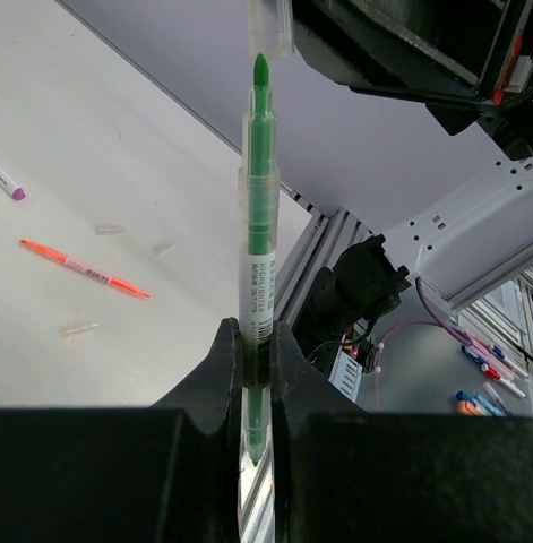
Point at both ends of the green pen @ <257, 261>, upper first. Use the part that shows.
<260, 54> and <255, 463>

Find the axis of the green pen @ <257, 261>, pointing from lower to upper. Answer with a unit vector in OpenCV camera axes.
[0.02, -0.88, -0.47]

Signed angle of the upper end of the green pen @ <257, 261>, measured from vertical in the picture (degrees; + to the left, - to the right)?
-1

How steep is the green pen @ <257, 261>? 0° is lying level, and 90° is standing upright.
54 degrees.

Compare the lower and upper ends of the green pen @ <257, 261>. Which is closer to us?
Upper.

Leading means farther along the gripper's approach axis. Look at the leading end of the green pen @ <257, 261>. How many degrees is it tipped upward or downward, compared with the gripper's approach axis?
69 degrees up.

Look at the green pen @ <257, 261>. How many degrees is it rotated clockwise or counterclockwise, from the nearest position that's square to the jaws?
1 degree CW.

